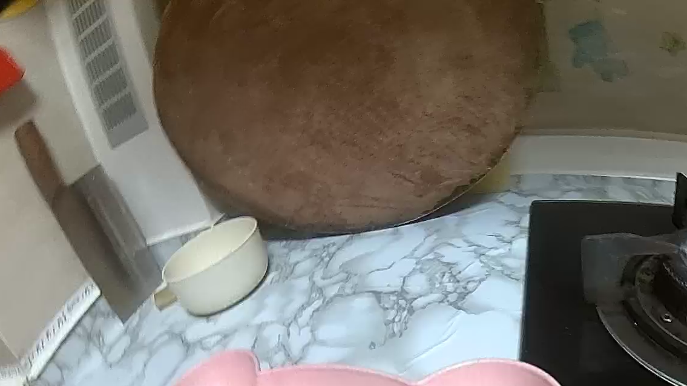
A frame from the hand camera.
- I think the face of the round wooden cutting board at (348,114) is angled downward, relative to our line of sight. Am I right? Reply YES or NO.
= YES
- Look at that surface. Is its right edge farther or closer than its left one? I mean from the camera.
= Closer.
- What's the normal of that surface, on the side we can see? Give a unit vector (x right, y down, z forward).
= [-0.23, 0.44, -0.87]
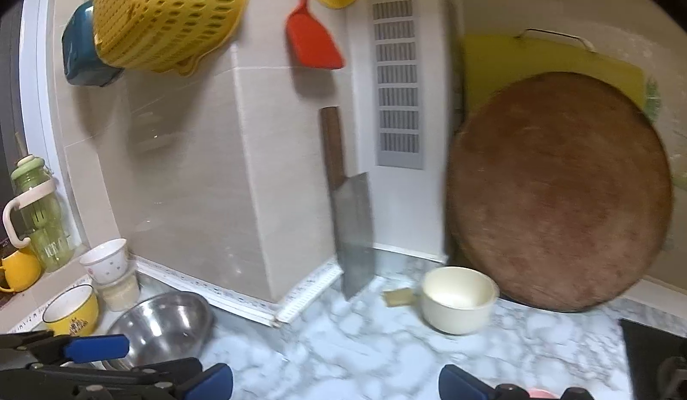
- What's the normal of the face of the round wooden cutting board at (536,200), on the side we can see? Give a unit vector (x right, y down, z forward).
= [-0.39, 0.34, -0.85]
